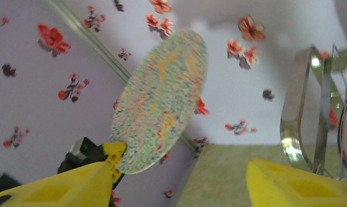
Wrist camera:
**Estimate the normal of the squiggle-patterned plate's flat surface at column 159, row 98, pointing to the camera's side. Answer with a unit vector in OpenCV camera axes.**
(-0.76, -0.38, -0.53)

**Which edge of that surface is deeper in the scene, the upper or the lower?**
upper

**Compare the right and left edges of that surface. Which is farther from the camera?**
left

